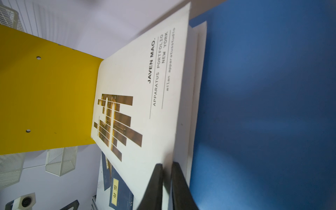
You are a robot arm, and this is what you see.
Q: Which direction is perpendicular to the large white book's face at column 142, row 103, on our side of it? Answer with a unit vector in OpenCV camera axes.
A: (-0.72, -0.08, -0.69)
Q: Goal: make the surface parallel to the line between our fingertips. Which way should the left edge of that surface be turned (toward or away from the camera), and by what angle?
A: turn it 47 deg toward the camera
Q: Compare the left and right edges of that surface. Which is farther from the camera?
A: left
